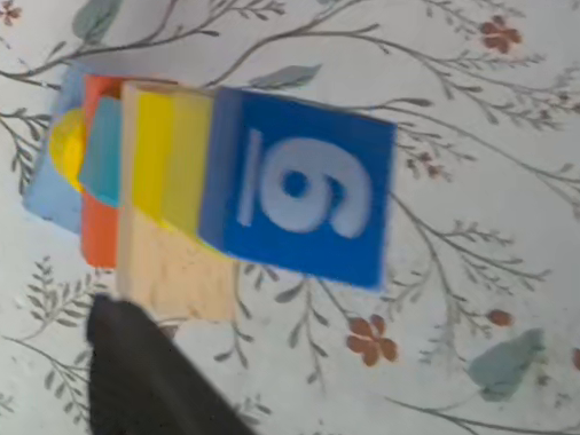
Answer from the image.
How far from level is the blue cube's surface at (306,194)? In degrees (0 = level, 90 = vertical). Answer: 1 degree.
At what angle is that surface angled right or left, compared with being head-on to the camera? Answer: 28 degrees right.
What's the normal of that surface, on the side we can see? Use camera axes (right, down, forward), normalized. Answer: (0.44, 0.18, -0.88)
